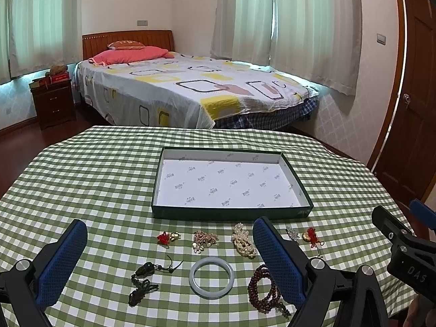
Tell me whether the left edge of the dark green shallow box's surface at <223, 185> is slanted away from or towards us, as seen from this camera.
towards
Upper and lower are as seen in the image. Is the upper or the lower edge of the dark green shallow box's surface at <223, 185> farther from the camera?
upper
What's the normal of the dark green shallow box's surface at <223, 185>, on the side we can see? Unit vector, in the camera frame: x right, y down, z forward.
x=0.13, y=-0.82, z=-0.56
